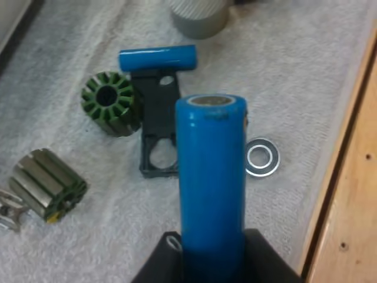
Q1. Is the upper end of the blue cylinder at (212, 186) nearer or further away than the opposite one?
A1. Nearer.

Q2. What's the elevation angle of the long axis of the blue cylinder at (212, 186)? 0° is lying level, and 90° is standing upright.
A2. 34°.

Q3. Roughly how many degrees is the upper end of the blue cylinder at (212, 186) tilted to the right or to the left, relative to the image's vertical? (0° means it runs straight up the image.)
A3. To the left by 1°.

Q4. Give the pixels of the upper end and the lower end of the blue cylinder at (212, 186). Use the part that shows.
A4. (211, 95) and (214, 282)

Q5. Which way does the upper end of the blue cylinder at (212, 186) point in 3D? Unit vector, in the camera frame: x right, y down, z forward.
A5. [-0.04, -0.95, -0.32]

